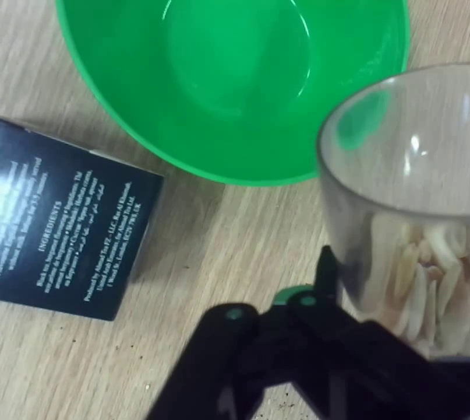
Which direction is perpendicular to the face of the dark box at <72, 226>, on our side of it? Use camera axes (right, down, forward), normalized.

[0.05, 0.08, -1.00]

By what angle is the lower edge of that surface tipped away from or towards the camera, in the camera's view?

7 degrees away from the camera

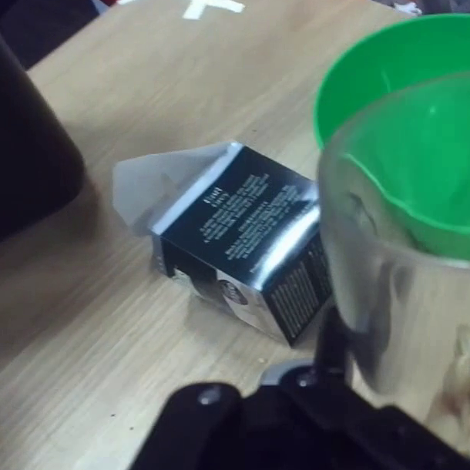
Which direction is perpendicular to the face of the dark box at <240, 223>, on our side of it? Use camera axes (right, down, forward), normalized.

[-0.32, -0.56, -0.76]

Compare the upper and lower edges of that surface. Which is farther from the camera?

the upper edge

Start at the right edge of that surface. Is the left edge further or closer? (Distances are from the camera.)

further

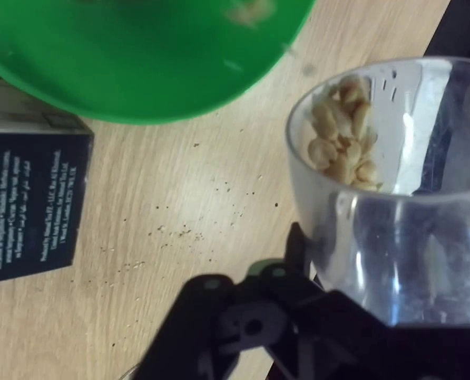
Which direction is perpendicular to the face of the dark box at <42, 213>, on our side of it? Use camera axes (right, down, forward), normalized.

[0.54, 0.53, -0.65]

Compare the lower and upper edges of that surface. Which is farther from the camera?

the lower edge

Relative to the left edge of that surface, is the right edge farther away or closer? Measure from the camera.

farther away

